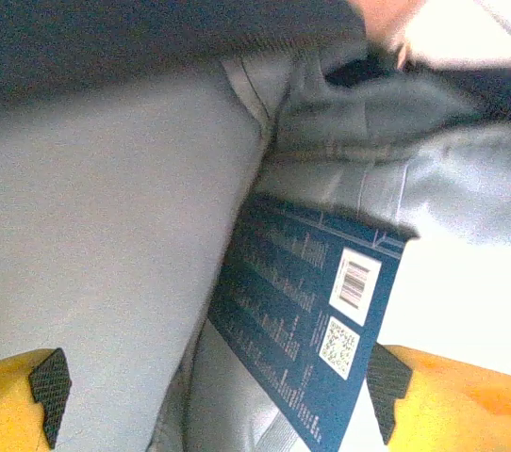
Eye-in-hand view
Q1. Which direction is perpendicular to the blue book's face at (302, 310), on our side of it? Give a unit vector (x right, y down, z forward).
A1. (-0.78, -0.22, -0.59)

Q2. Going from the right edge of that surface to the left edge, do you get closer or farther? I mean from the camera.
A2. Farther

